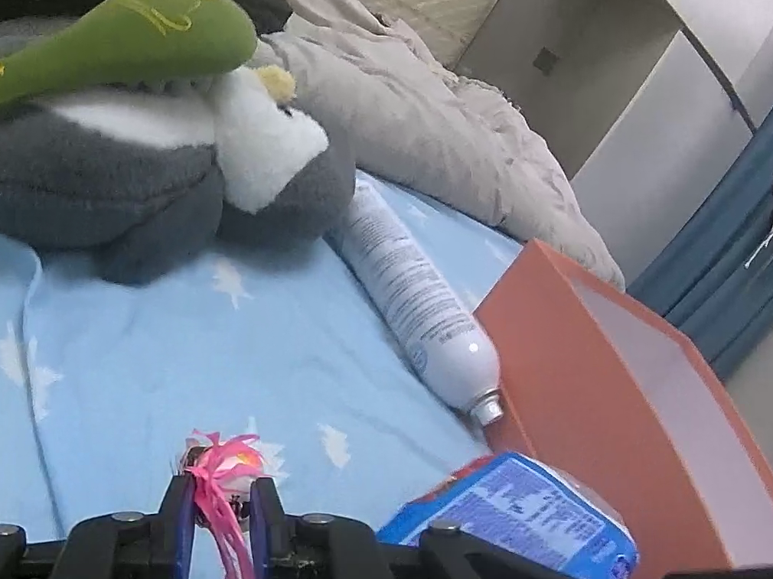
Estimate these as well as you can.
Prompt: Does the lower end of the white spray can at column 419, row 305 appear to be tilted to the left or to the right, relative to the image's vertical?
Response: To the right.

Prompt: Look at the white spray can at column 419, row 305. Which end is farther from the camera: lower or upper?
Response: The upper end.

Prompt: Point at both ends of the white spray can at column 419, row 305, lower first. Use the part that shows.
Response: column 494, row 421 and column 338, row 192

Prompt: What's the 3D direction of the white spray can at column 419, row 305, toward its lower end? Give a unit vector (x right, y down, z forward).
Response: x=0.49, y=0.73, z=-0.48

